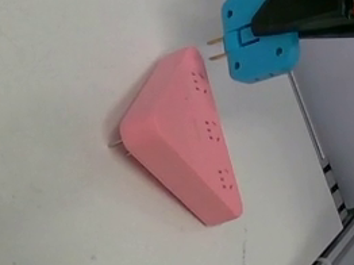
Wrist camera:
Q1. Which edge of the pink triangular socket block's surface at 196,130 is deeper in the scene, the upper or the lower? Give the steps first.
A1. Normal (right, down, forward): x=0.82, y=-0.32, z=-0.48
Result: the upper edge

